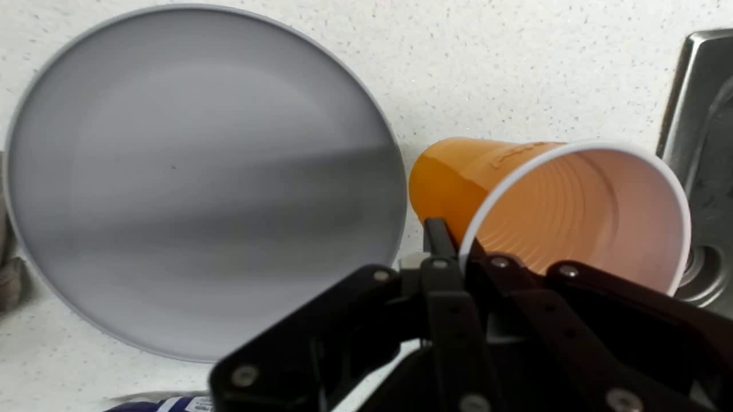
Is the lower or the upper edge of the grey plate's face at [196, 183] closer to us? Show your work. Normal (right, down, forward): (0.15, 0.38, -0.91)
Result: Upper.
